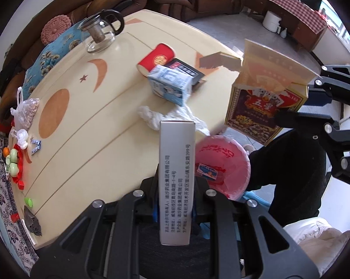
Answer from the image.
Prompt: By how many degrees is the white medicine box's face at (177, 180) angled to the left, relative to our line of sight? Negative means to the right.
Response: -1

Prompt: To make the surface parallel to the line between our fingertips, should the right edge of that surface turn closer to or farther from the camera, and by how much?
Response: Turn it farther from the camera by 1 deg

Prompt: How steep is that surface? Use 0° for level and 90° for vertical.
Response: 15 deg

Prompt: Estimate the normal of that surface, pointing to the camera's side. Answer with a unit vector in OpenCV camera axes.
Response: (-0.01, -0.01, -1.00)

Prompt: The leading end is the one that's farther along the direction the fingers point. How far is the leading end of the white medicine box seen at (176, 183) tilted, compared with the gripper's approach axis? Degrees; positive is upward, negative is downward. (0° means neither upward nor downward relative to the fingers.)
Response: 72

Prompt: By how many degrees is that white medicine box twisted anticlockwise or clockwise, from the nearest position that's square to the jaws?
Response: 0 deg

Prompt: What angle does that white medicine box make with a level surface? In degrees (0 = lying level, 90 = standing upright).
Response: 14 deg

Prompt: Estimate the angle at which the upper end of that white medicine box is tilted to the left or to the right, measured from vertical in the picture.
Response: Right by 1 deg

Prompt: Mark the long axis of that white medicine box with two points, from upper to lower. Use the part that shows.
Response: (176, 120) and (175, 245)

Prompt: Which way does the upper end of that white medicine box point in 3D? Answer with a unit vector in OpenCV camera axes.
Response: (0.01, -1.00, 0.01)

